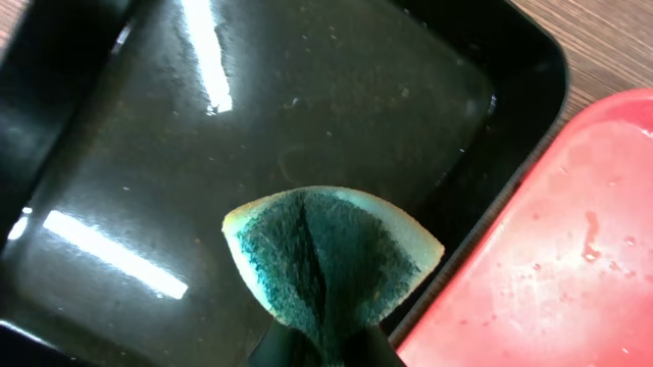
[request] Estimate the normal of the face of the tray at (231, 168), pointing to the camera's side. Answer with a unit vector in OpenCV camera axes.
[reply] x=0.04, y=0.18, z=-0.98
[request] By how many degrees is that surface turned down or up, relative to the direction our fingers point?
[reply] up by 16 degrees
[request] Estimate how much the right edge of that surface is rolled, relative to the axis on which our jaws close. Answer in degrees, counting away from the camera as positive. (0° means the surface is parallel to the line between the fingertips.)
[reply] 3
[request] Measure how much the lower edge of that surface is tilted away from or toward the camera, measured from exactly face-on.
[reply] away by 8 degrees
